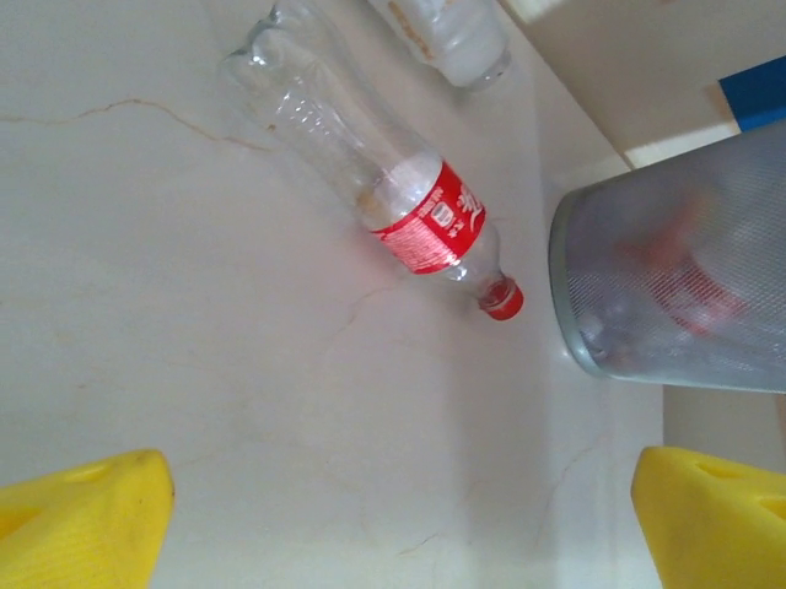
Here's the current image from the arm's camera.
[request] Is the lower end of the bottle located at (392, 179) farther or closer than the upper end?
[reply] farther
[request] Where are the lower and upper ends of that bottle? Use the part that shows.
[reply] (518, 311) and (249, 31)
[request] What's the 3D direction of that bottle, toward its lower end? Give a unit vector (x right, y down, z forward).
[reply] [0.65, 0.56, 0.51]
